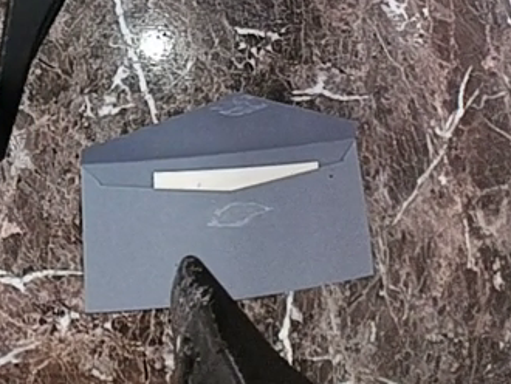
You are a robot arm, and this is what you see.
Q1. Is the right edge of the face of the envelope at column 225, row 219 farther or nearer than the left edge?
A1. Farther

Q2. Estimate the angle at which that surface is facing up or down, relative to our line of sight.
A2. 5° up

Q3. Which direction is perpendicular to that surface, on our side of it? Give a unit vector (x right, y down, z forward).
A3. [0.28, -0.14, -0.95]

